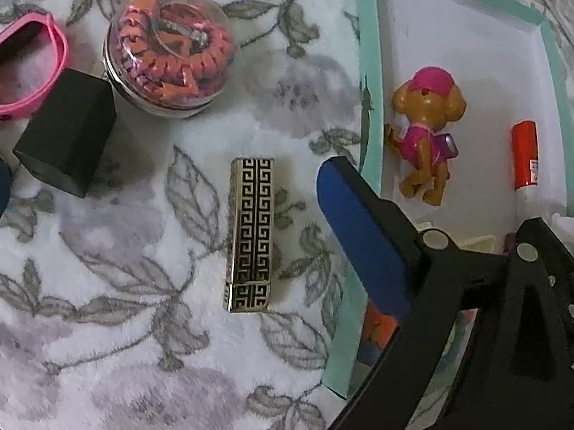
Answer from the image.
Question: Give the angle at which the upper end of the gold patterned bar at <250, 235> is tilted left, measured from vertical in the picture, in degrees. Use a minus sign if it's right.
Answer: -2

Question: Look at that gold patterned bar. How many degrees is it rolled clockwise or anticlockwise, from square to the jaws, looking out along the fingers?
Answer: Clockwise by 5°.

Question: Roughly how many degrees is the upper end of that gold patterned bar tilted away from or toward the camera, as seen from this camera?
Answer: Away from the camera by 2°.

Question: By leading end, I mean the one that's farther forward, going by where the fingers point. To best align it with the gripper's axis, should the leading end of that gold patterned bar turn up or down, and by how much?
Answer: Turn it down by 46°.

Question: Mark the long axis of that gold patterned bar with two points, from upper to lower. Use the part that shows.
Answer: <251, 158> and <247, 312>

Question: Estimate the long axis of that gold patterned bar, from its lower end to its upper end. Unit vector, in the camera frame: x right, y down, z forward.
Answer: [-0.03, -1.00, 0.08]

